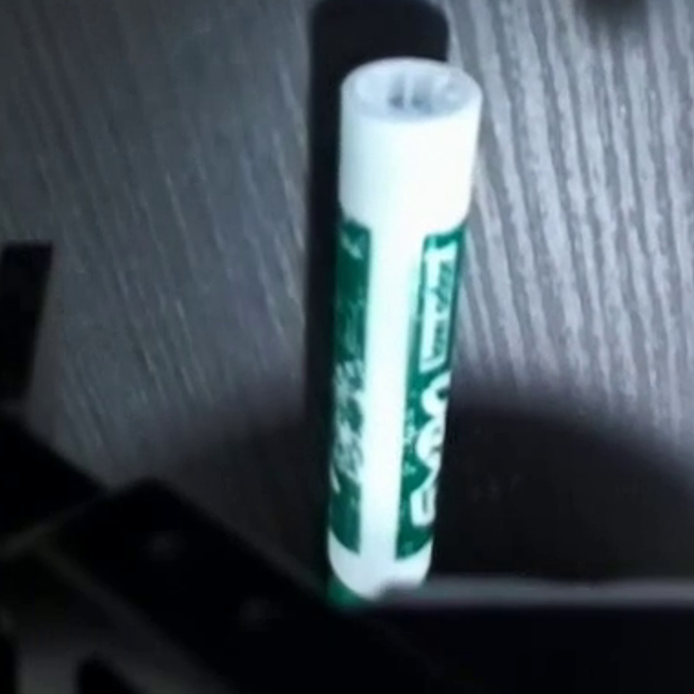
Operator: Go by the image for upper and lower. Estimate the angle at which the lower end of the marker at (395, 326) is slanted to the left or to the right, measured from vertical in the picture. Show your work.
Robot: Ends: lower (375, 606); upper (415, 60)
Result: Left by 4°
